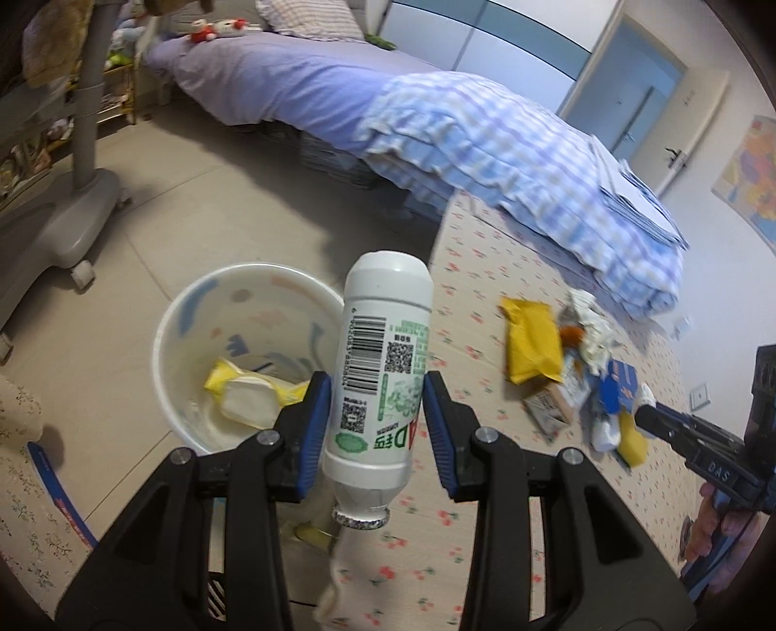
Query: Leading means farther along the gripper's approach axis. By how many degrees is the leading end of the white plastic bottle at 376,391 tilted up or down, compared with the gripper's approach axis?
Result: 63° up
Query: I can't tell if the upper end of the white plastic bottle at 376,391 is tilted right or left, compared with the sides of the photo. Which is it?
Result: right
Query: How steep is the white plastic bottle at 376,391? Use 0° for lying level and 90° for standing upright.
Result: 26°
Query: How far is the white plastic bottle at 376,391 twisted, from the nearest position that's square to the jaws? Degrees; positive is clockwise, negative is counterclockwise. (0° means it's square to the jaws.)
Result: 9
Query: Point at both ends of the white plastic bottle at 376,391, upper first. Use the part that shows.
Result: 396,251 and 354,529
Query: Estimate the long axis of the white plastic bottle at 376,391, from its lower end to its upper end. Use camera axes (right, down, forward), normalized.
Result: x=0.14, y=-0.98, z=0.17
